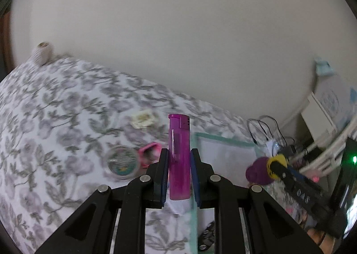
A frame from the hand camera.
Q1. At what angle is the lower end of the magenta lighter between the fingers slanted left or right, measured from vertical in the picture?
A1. 1° right

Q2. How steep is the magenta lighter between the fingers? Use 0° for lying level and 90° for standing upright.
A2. 25°

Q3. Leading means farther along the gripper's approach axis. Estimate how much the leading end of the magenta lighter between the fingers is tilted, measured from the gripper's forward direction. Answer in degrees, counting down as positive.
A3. -60

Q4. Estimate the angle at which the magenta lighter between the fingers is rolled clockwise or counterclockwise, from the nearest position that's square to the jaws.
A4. 1° counterclockwise

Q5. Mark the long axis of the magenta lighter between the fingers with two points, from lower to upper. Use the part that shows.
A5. (180, 200) and (179, 114)

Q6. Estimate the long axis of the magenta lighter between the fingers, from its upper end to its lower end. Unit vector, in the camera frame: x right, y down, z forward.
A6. [0.01, 0.98, -0.19]

